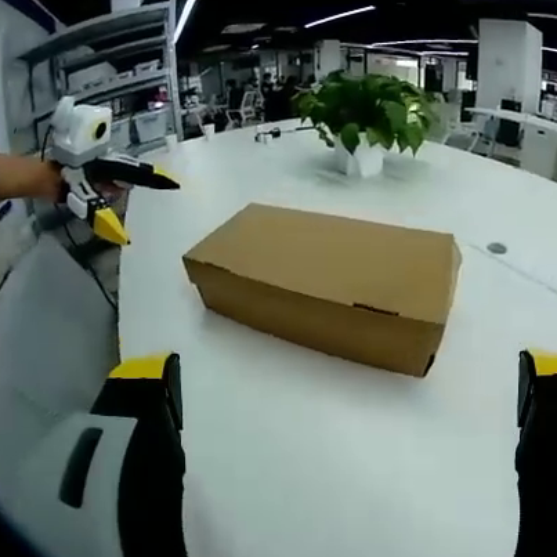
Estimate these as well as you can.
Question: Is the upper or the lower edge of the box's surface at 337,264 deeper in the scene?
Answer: the upper edge

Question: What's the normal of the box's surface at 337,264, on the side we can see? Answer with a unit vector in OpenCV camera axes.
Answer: (-0.15, -0.77, -0.62)

